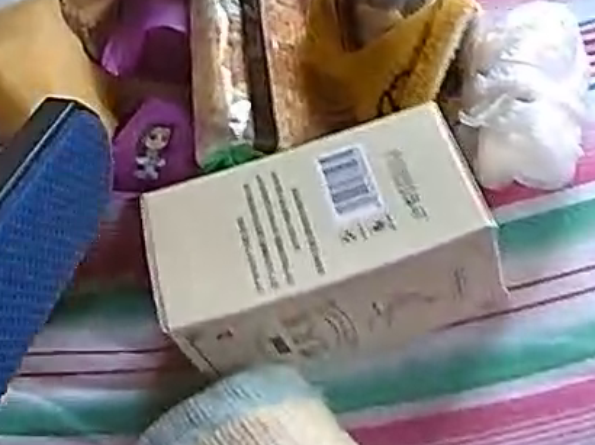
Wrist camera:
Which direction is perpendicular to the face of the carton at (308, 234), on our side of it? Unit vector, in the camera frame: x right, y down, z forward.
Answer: x=-0.29, y=-0.48, z=-0.83
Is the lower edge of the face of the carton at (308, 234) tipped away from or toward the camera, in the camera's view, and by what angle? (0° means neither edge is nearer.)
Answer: 29 deg toward the camera
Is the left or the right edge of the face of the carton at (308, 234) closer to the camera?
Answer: the right edge
